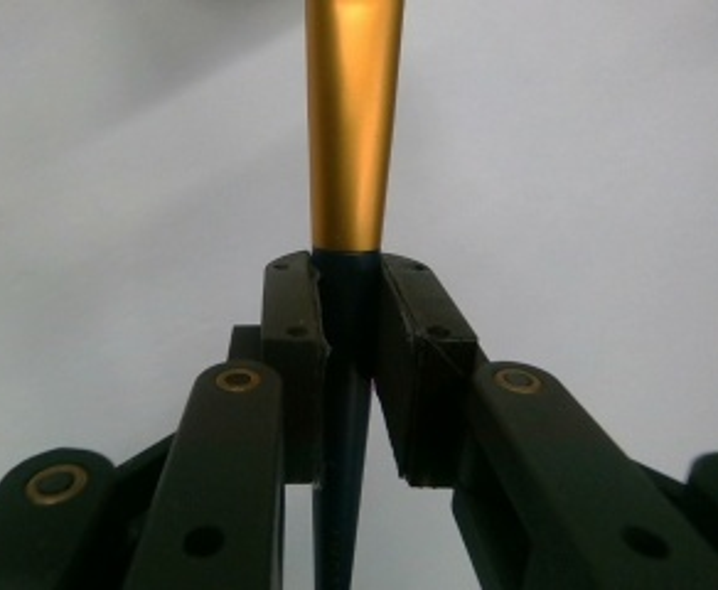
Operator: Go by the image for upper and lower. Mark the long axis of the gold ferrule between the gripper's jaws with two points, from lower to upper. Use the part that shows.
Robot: (346, 250) and (352, 0)
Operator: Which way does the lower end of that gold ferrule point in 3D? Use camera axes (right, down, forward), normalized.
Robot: [-0.03, 0.94, 0.35]
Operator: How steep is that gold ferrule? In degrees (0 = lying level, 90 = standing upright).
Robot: 22°
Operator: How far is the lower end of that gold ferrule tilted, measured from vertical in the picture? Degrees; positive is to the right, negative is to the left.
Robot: -1
